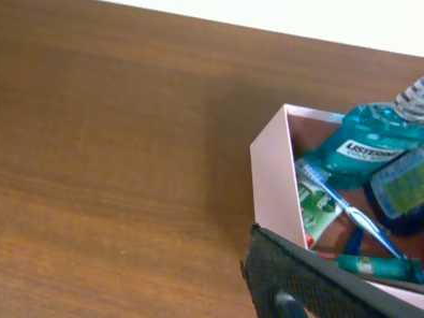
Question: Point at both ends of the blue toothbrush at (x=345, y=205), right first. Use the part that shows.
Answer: (x=404, y=258) and (x=298, y=161)

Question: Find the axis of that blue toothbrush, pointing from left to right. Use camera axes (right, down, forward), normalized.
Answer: [0.69, 0.72, 0.08]

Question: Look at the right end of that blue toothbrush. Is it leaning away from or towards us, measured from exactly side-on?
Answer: away

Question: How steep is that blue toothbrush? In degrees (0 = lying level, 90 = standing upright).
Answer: 12°

